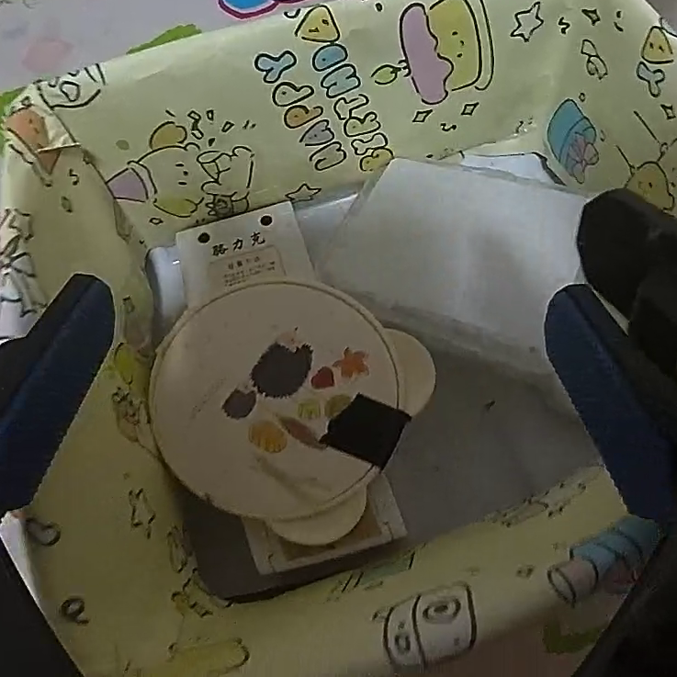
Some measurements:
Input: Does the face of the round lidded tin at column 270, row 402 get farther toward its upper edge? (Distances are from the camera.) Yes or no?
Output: Yes
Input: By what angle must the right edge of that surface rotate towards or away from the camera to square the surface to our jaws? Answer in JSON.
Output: {"turn": "away", "degrees": 4}
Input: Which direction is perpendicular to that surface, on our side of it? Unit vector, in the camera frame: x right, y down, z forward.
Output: [-0.04, -0.31, -0.95]
